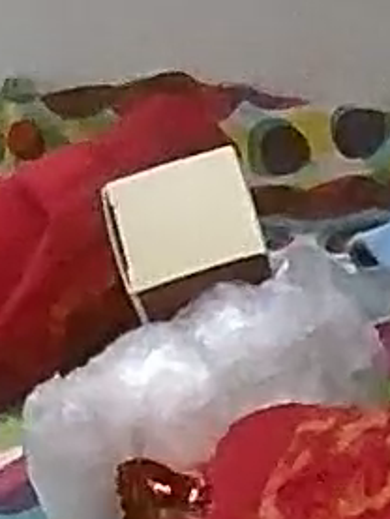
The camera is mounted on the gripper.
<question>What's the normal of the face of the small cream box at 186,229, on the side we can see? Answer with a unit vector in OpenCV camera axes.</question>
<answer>x=-0.14, y=-0.45, z=-0.88</answer>
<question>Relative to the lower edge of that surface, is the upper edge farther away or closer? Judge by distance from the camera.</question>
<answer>farther away</answer>
